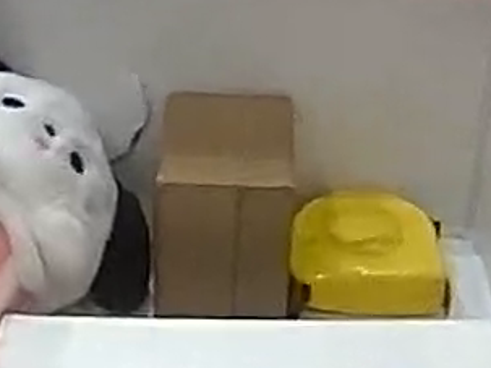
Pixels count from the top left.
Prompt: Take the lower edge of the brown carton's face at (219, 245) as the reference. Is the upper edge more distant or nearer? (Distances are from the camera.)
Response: Nearer

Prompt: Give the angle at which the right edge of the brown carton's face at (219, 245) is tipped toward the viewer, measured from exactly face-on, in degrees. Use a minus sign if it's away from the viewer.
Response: 4

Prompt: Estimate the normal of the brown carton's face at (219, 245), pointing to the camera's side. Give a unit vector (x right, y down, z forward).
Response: [-0.03, 0.47, -0.88]

